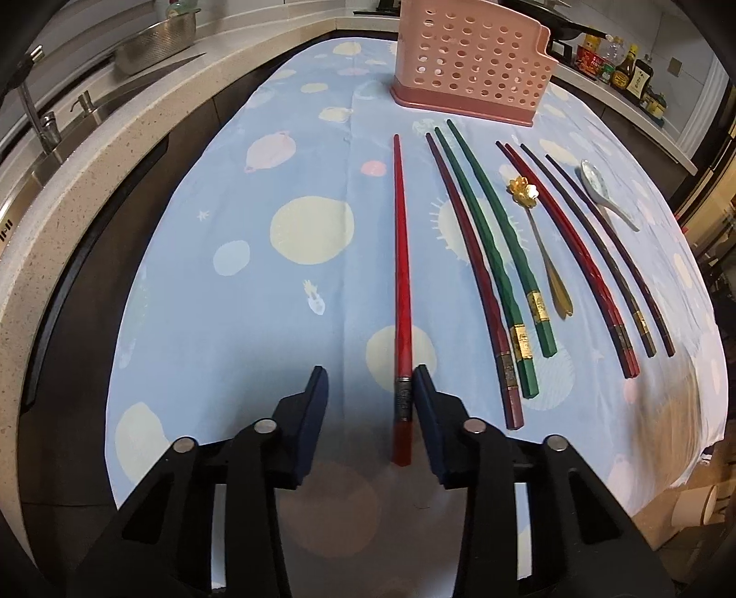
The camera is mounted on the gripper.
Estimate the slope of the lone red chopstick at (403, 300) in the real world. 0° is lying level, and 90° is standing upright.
0 deg
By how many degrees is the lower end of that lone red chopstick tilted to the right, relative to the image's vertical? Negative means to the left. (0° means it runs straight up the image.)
1
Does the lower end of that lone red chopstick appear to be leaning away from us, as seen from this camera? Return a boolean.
False
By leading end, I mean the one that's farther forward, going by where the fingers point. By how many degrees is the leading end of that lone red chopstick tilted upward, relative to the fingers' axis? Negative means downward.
47
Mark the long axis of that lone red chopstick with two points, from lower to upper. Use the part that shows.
(401, 466) and (395, 134)
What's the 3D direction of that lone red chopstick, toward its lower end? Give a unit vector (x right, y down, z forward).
x=-0.04, y=0.89, z=-0.46
